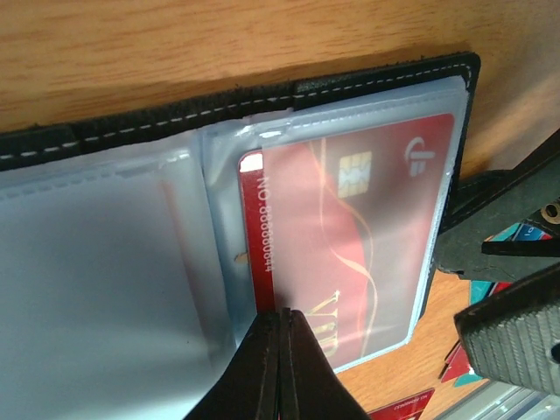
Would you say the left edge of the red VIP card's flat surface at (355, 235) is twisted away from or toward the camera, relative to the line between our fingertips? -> toward
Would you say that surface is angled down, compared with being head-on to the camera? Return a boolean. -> true
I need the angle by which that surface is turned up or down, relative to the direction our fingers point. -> 4° down
